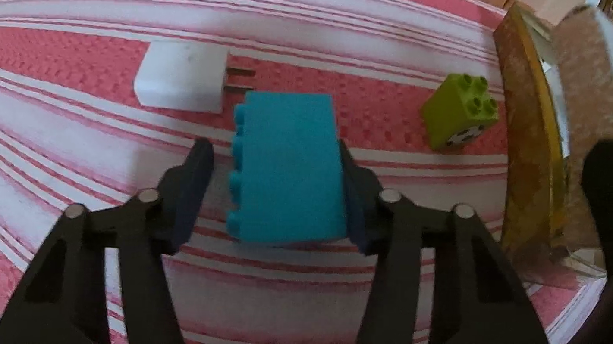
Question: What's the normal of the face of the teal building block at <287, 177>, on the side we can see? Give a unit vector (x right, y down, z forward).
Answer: [0.19, -0.30, -0.93]

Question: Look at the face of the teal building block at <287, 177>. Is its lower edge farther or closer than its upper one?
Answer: Closer.

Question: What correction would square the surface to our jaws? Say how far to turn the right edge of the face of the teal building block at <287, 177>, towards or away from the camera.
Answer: Turn it 3° towards the camera.

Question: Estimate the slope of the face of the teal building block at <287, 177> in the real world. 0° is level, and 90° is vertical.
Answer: 2°.

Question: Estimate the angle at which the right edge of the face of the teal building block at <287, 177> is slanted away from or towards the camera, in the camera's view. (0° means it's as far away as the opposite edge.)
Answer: 7° away.

